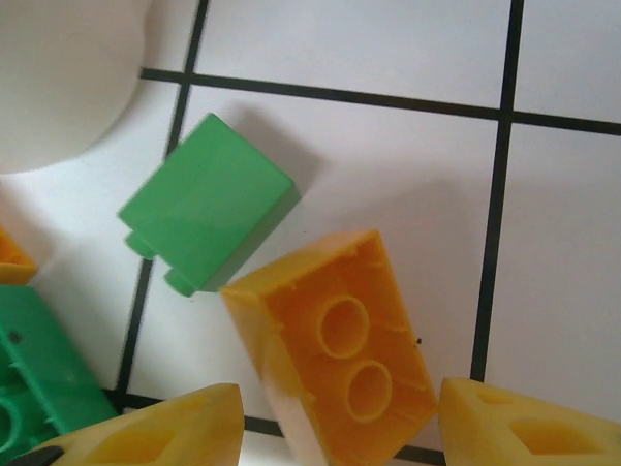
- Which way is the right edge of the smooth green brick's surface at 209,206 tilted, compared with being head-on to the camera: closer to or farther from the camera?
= Closer to the camera.
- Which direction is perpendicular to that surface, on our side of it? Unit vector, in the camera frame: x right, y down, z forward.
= [-0.10, -0.18, -0.98]
